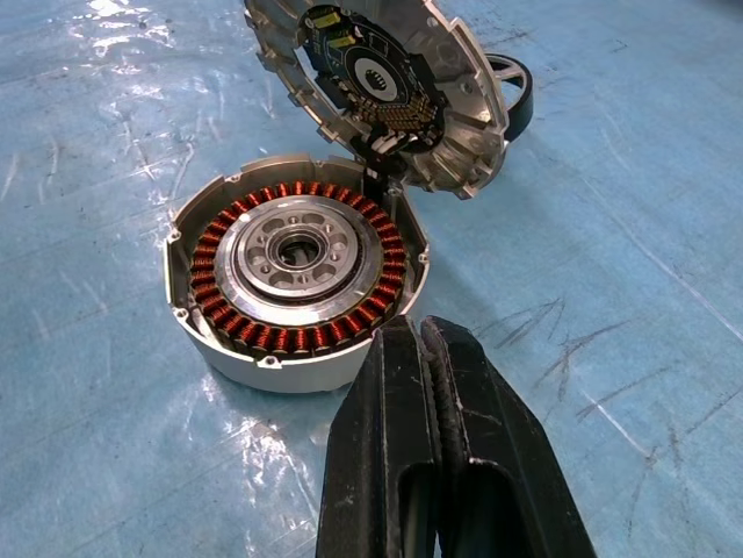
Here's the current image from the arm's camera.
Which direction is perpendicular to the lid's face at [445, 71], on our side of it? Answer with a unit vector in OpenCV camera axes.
[-0.64, 0.74, -0.20]

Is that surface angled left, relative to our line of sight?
yes

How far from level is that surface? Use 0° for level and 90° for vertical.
74 degrees

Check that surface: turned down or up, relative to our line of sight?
down

